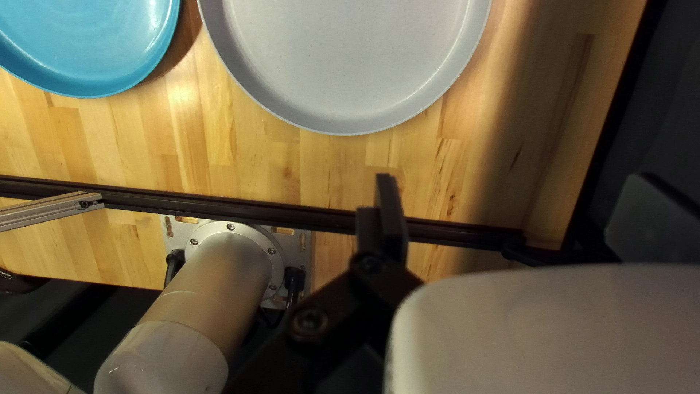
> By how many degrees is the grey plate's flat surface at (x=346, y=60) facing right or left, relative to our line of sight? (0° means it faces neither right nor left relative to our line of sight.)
Left by 7 deg
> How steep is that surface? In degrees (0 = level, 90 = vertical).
2 deg
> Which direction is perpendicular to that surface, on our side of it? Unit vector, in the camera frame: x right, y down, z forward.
[-0.11, 0.44, -0.89]
